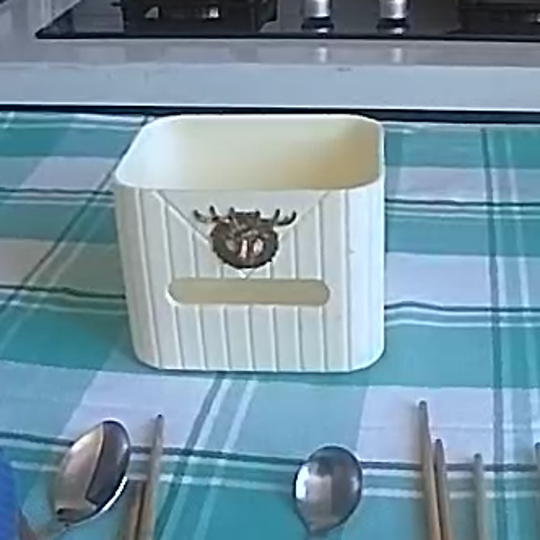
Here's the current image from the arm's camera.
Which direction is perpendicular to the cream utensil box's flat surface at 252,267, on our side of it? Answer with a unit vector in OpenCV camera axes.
[-0.09, 0.48, -0.87]

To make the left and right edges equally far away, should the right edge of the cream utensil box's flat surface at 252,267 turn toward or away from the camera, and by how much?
Turn it 7 deg away from the camera

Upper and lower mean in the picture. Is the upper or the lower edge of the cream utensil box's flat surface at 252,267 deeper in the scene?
Lower

